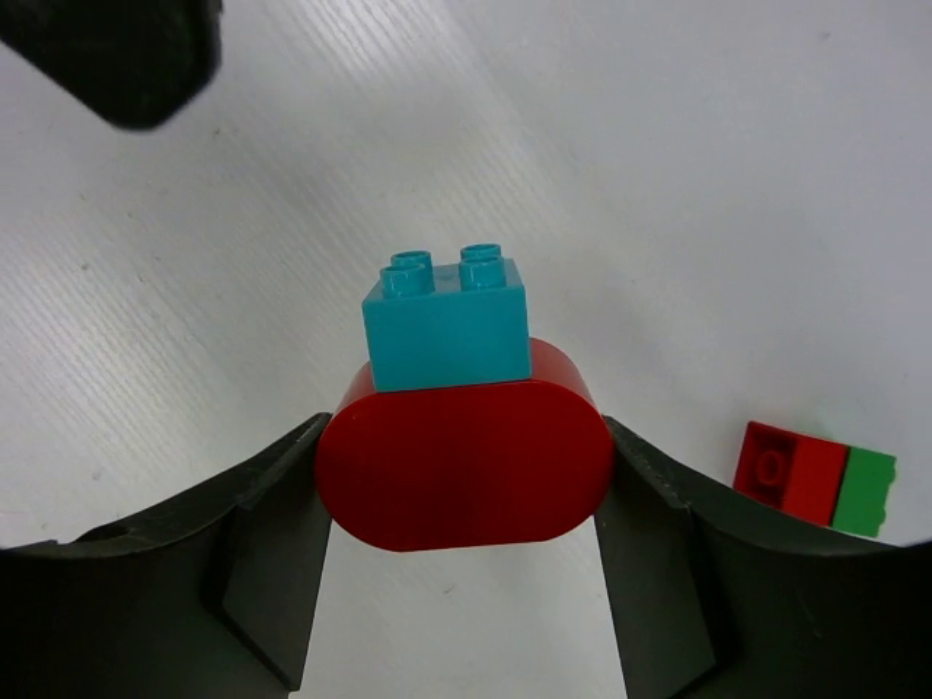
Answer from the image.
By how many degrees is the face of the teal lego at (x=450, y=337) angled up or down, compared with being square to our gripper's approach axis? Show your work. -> Normal (right, down, forward): x=0.01, y=0.30, z=-0.95
Fingers: x=0.00, y=-0.76, z=0.65
Result: 32 degrees up
